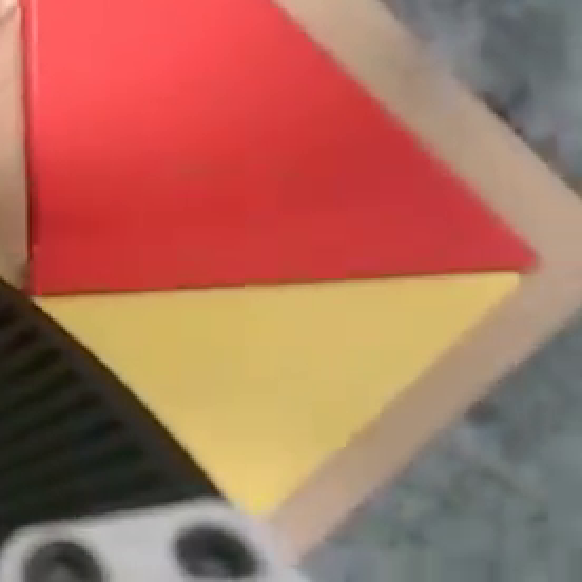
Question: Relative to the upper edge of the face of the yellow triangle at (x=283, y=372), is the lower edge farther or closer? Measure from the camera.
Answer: farther

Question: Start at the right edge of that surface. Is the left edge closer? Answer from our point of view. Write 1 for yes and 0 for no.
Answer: 1

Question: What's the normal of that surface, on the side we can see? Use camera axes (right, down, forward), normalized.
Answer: [0.33, 0.45, -0.83]

